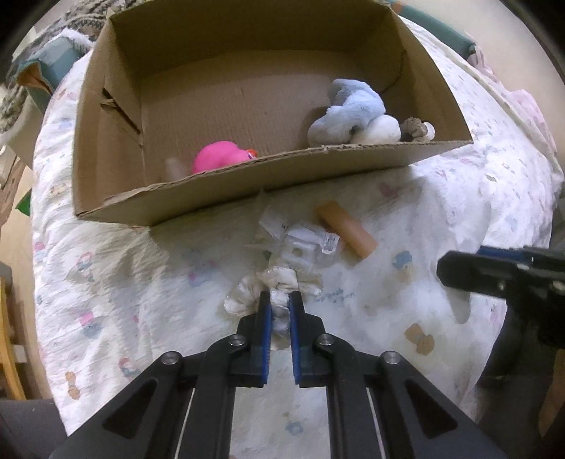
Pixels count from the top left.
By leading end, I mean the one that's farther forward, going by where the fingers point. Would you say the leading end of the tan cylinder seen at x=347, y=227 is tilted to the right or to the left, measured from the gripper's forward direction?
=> To the left.
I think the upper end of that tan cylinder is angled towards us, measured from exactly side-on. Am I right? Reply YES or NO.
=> NO
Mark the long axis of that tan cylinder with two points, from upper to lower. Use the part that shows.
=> x=322, y=202 and x=371, y=252
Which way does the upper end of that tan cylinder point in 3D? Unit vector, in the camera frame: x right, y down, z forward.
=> (-0.62, -0.69, 0.38)
